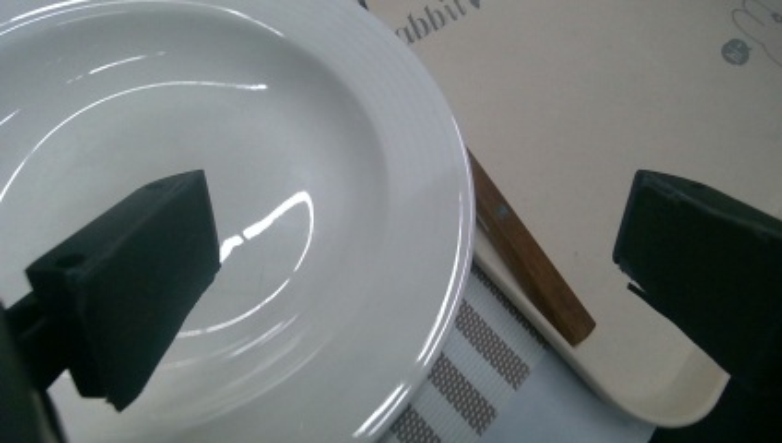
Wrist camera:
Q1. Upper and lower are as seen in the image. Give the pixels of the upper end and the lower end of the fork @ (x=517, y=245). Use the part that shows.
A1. (x=459, y=157) and (x=580, y=343)

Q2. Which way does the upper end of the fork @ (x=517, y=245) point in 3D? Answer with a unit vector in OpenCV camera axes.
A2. x=-0.49, y=-0.84, z=0.22

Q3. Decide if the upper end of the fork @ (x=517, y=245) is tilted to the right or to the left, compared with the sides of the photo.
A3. Left

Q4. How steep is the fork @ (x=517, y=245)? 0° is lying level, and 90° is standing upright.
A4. 2°

